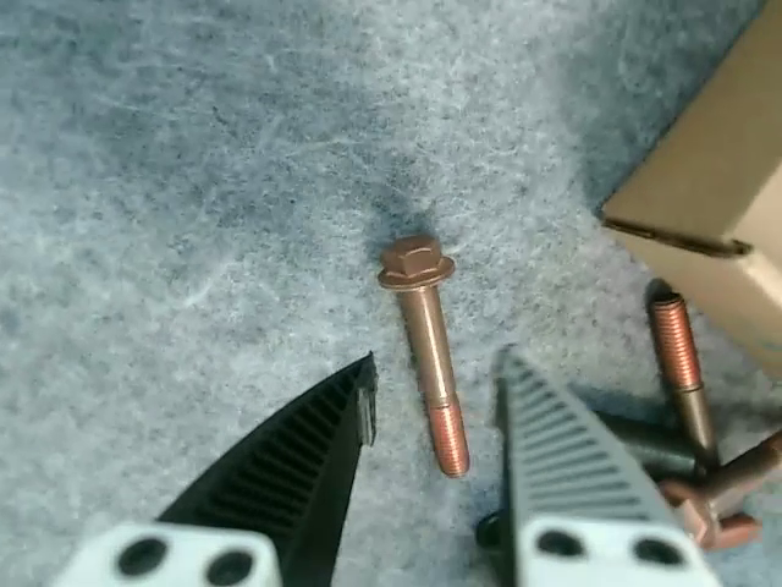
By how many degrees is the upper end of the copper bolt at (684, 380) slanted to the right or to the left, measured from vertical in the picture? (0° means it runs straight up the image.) 16° left
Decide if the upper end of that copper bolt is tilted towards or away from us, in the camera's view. towards
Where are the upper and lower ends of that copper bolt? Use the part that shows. (661, 296) and (709, 470)
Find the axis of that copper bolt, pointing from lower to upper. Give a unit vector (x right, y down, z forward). [-0.35, -0.92, -0.19]
